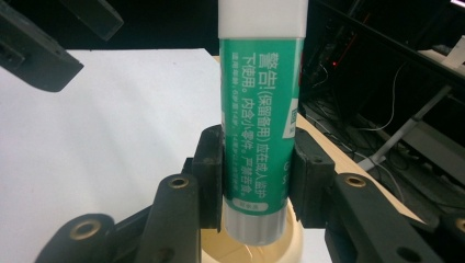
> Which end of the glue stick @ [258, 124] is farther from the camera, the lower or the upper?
Lower.
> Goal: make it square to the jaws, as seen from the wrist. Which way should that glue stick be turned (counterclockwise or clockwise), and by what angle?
Turn it counterclockwise by 1°.
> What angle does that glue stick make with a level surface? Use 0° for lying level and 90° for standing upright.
64°.
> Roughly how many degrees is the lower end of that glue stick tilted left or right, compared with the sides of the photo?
Left by 3°.
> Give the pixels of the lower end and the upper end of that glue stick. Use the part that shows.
[250, 244] and [265, 0]
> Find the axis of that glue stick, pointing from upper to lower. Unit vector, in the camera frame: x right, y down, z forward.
[-0.02, 0.94, 0.33]
